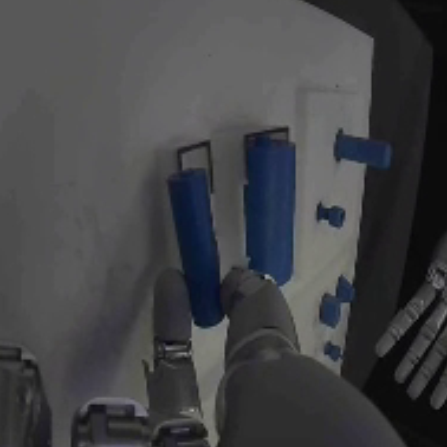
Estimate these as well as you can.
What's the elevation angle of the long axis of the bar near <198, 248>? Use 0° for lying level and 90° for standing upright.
1 degree
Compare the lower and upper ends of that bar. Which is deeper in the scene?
lower
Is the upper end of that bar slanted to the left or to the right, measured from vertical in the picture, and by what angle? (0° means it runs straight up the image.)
left by 8 degrees
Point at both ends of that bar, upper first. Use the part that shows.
<187, 167> and <209, 327>
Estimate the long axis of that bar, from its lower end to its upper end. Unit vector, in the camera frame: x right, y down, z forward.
(-0.11, -0.94, -0.32)
